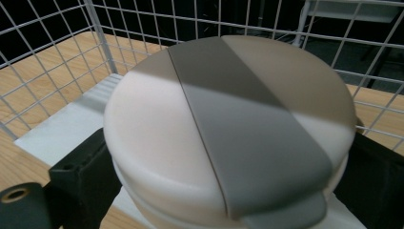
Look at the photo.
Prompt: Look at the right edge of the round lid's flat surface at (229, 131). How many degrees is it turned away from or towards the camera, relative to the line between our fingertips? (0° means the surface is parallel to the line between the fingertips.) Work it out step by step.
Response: Normal (right, down, forward): x=-0.05, y=-0.65, z=-0.76
Line between the fingertips: x=1.00, y=0.01, z=0.01
Result: 3° towards the camera

